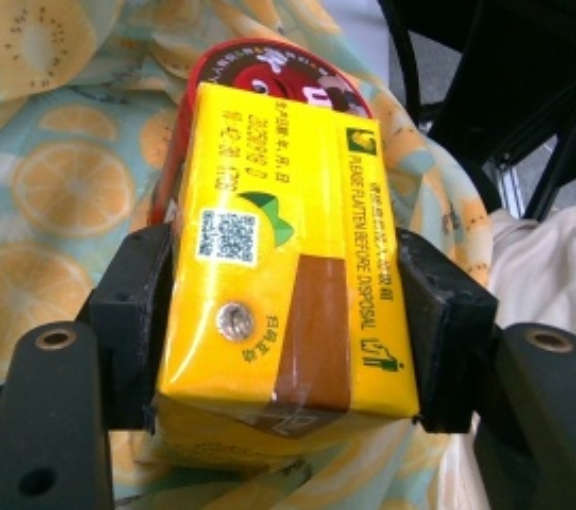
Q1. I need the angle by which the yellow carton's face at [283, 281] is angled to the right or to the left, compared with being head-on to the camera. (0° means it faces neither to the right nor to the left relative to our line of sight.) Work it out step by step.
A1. Normal (right, down, forward): (0.29, -0.47, -0.84)
Result: 18 deg right

